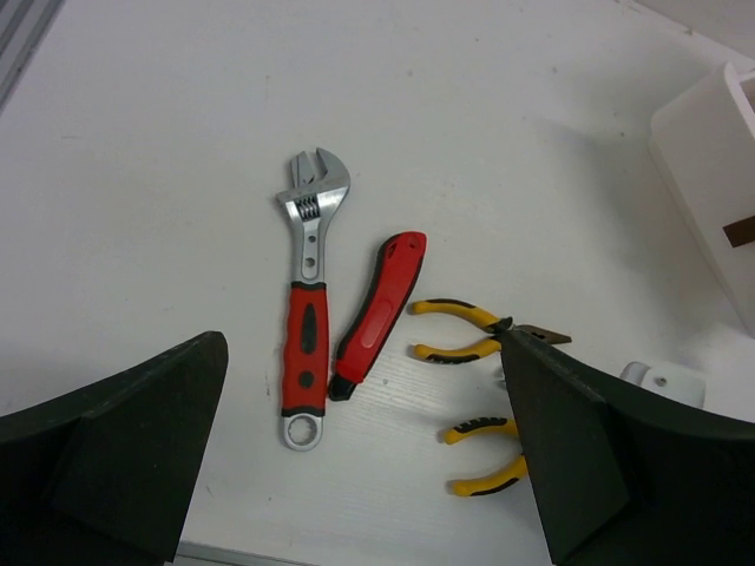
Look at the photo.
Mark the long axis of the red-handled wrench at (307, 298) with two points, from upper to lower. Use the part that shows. (313, 148) and (303, 449)
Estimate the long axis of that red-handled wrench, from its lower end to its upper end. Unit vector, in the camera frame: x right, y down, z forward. x=-0.01, y=-0.97, z=0.26
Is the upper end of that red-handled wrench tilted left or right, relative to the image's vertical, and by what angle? 2° right.
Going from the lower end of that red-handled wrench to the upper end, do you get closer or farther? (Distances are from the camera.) Farther.
